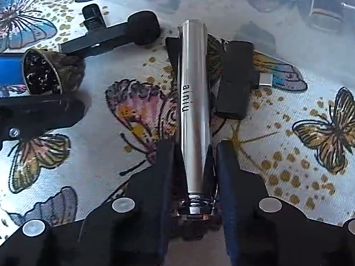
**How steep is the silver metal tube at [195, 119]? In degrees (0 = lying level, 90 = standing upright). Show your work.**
Ends: upper [190, 20]; lower [200, 219]
Axis, lower to upper (right, down, forward): x=-0.01, y=-0.91, z=0.41
Up: x=-0.08, y=-0.45, z=-0.89
Result: 3°

